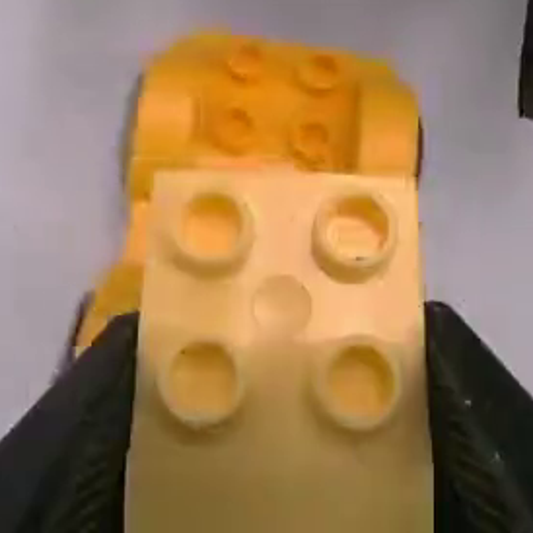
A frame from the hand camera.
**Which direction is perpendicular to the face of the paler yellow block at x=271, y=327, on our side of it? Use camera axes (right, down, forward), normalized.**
[-0.02, -0.24, -0.97]

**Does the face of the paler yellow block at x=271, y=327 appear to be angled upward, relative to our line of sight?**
Yep

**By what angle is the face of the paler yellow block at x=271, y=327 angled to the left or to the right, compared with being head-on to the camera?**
1 degree to the left

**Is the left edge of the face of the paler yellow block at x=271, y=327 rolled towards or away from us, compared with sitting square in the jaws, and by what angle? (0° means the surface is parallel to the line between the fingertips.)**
0 degrees

